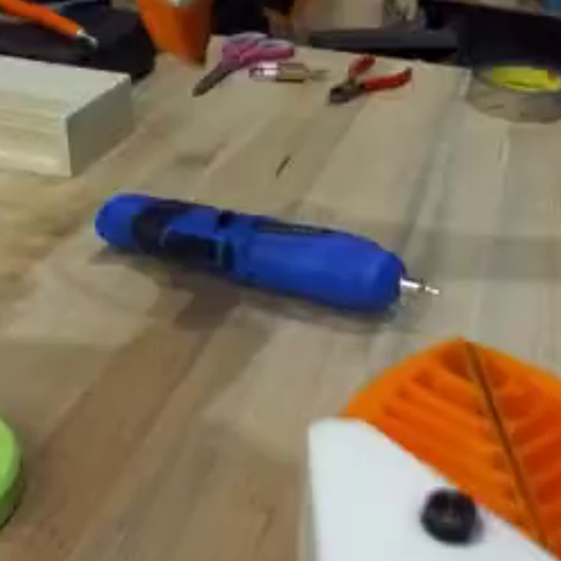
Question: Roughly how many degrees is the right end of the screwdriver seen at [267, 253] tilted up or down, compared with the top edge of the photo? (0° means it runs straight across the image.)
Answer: 13 degrees down

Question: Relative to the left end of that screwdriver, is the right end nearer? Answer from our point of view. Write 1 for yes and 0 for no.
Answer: 1

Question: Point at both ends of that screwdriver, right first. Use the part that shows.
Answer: [435, 291] and [97, 215]

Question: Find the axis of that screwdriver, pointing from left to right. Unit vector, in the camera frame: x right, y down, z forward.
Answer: [0.91, 0.22, -0.34]

